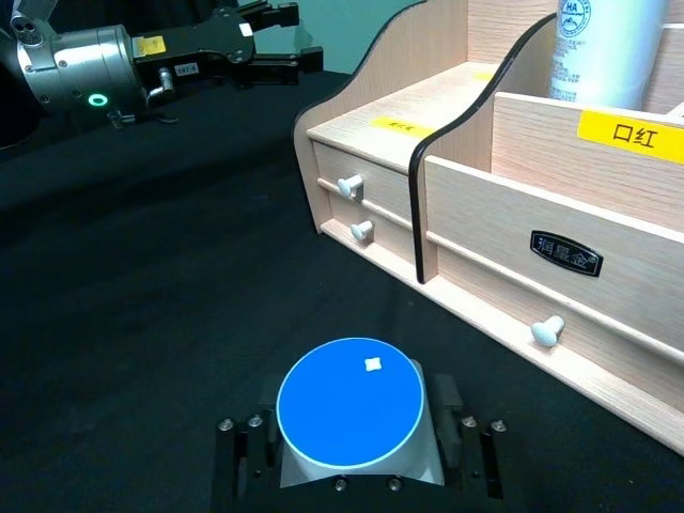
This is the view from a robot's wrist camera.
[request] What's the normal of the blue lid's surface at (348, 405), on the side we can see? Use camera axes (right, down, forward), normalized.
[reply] (-0.20, -0.78, -0.59)
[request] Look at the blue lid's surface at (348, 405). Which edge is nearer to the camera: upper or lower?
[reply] lower
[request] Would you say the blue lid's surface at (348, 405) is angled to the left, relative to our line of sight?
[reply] yes
